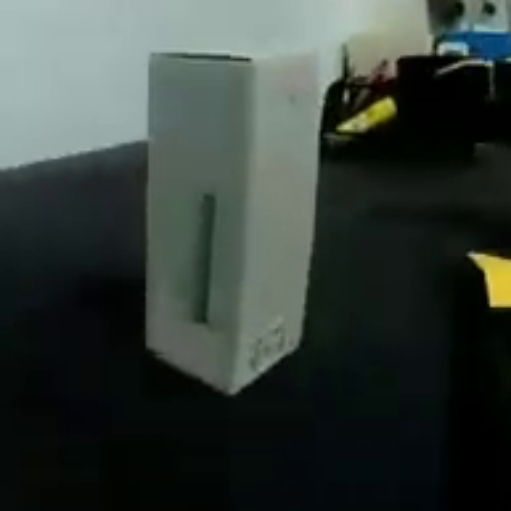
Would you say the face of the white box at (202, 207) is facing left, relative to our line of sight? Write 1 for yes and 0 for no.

1

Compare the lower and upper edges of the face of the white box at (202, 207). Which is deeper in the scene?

lower

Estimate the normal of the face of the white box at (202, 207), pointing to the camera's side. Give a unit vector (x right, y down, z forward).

x=-0.56, y=0.32, z=-0.77

